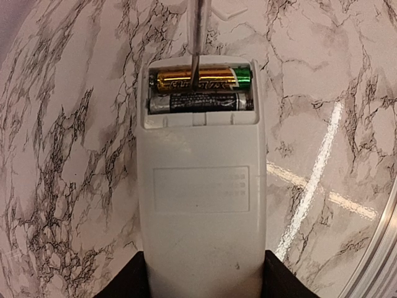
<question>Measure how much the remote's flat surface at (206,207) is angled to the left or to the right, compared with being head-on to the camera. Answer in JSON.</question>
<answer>{"direction": "left", "degrees": 2}</answer>
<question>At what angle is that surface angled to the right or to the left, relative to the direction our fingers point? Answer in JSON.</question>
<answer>{"direction": "left", "degrees": 2}</answer>
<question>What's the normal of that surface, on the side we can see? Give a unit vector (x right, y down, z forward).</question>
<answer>x=-0.07, y=-0.06, z=-1.00</answer>
